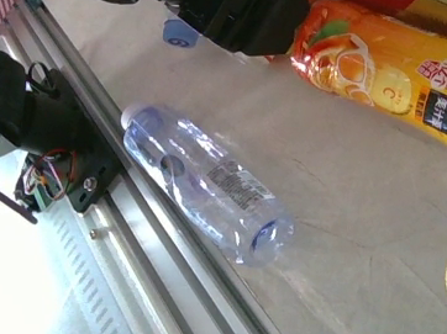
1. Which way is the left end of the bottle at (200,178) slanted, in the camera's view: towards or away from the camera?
away
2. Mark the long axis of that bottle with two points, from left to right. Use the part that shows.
(128,107) and (277,254)
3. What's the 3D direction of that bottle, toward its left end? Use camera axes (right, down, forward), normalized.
x=-0.59, y=-0.53, z=0.61
